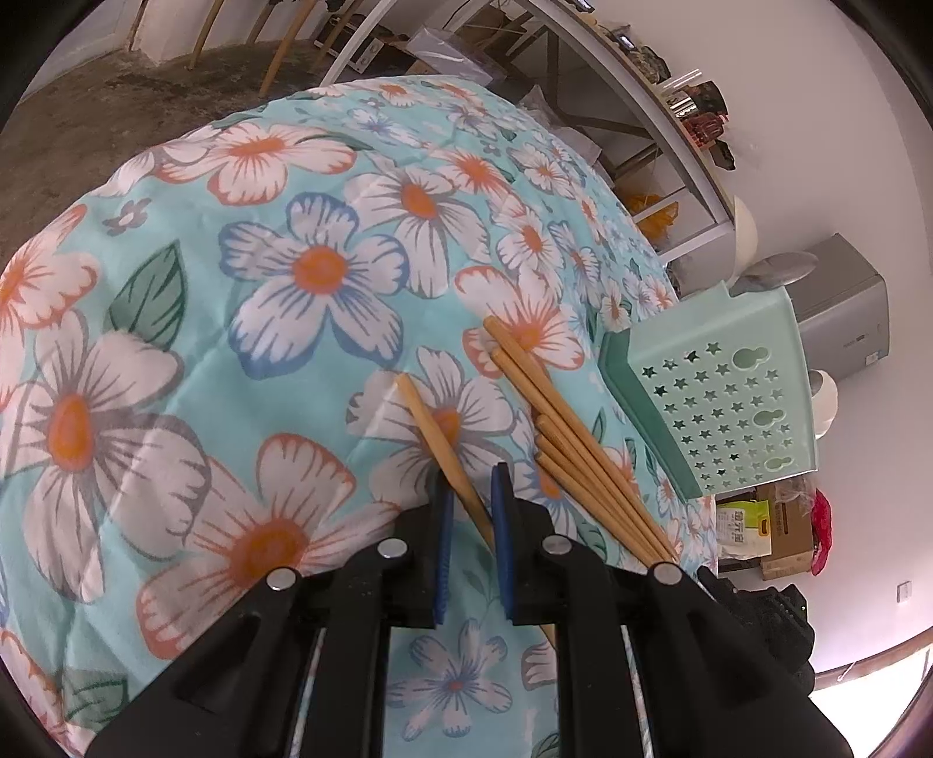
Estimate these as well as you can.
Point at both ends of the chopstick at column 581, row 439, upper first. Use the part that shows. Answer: column 481, row 322 and column 674, row 560
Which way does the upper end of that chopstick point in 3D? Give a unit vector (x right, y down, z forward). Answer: x=-0.67, y=-0.71, z=-0.24
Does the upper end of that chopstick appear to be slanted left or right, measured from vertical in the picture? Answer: Left
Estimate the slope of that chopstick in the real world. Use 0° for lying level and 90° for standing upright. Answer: 3°
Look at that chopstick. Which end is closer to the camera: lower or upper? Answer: Upper
